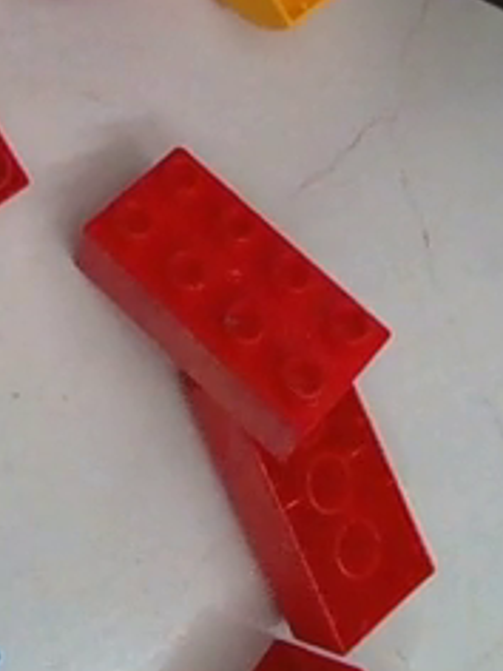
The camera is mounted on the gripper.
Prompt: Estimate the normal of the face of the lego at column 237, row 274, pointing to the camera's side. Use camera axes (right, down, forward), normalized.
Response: [0.19, -0.28, -0.94]

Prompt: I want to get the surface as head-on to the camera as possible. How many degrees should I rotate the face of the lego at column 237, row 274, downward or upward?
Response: turn it down by 19°

